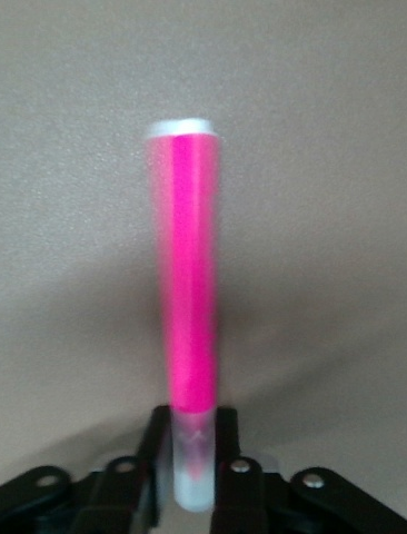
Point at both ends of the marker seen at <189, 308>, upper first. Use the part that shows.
<182, 119> and <196, 511>
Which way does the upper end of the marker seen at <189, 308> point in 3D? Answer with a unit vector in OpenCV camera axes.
[-0.03, -1.00, -0.09]
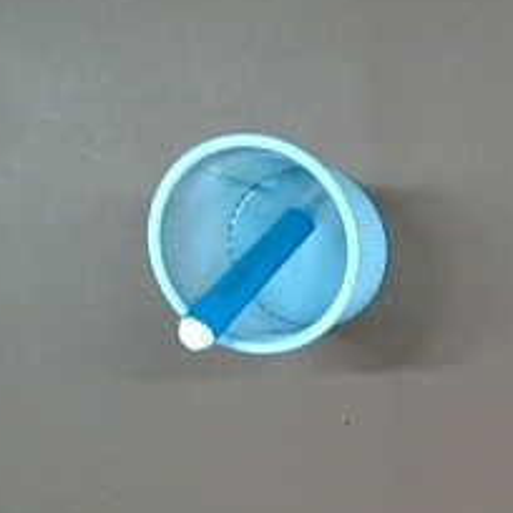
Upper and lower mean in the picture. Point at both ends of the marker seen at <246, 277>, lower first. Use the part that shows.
<186, 344> and <306, 211>
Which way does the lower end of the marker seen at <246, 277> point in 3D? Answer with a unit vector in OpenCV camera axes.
[-0.47, 0.52, -0.72]
